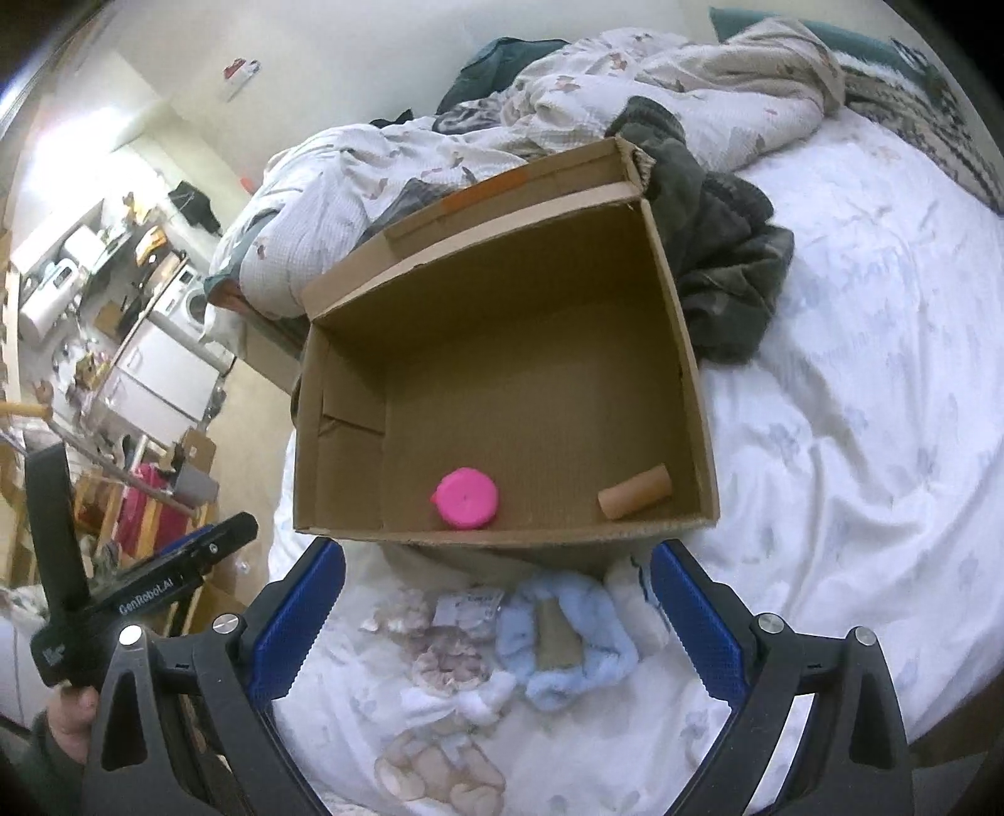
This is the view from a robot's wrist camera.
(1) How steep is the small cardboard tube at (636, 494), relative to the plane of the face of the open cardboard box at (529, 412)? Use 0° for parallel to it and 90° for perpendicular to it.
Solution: 2°
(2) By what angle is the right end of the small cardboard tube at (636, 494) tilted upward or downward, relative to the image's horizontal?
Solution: upward by 25°
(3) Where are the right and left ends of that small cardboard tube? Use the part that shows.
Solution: (671, 478) and (601, 510)
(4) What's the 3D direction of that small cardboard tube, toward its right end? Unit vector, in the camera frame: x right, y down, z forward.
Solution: [0.82, -0.47, -0.34]
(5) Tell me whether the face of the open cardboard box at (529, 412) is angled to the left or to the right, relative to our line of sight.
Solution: to the left
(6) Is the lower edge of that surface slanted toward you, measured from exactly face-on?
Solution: yes
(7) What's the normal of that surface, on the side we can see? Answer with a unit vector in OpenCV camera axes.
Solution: [-0.45, -0.26, -0.85]
